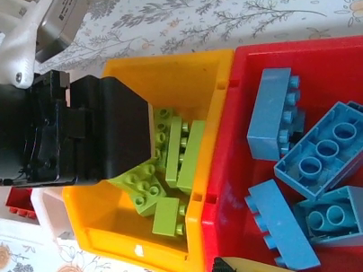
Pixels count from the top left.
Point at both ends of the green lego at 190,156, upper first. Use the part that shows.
199,120 and 182,192

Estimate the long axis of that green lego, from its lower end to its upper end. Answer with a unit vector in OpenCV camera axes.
[0.21, -0.91, 0.37]

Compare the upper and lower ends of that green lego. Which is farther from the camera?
Upper.

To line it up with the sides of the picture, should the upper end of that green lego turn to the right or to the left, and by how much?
Turn it 13 deg left.

